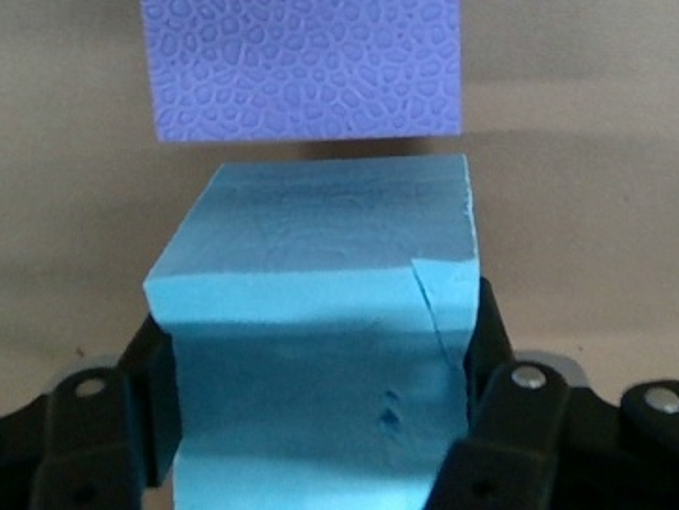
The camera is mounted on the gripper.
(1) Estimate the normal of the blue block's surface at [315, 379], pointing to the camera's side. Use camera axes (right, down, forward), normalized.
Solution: x=-0.07, y=0.44, z=-0.90
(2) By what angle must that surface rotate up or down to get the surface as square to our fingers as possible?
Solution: turn it up by 4 degrees
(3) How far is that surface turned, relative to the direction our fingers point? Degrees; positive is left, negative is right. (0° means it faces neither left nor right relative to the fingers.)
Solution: 2
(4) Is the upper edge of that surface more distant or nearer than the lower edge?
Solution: nearer
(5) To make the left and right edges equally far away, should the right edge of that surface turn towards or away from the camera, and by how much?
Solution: turn it away from the camera by 7 degrees
